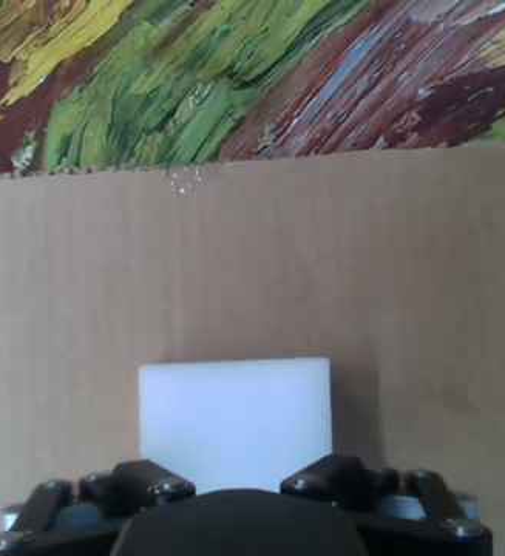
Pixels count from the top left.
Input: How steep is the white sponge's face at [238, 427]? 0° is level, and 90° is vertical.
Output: 7 degrees
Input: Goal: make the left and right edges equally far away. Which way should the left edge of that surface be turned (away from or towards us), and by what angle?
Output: turn it 3 degrees towards us
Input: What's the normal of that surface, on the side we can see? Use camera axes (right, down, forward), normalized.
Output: (-0.03, -0.25, -0.97)
